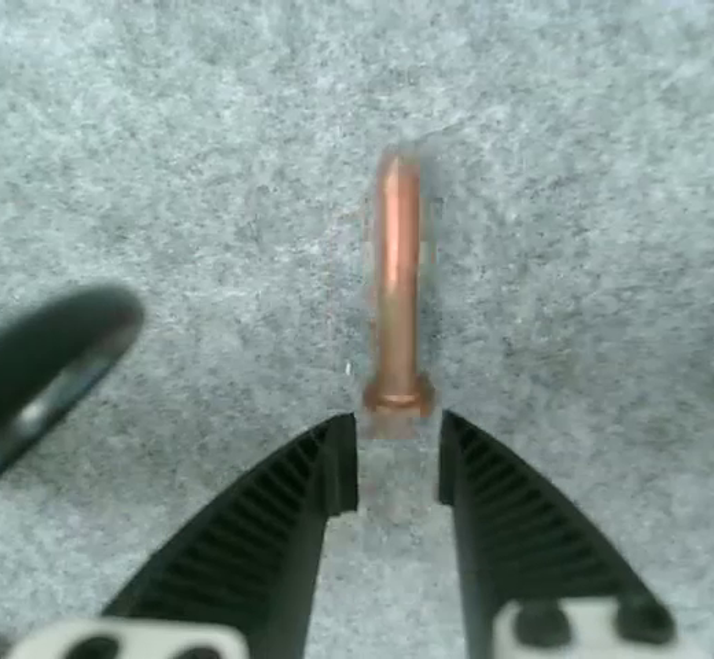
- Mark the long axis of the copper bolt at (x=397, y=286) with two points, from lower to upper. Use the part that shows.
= (x=394, y=415) and (x=399, y=153)
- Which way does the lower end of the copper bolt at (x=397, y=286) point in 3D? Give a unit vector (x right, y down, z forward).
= (0.01, 0.91, 0.42)
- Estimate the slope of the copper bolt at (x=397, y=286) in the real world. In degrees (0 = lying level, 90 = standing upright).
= 2°.
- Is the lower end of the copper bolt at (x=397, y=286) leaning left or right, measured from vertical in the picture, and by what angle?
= Left by 1°.
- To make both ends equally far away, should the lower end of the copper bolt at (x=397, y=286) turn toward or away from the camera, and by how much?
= Turn it toward the camera by 22°.
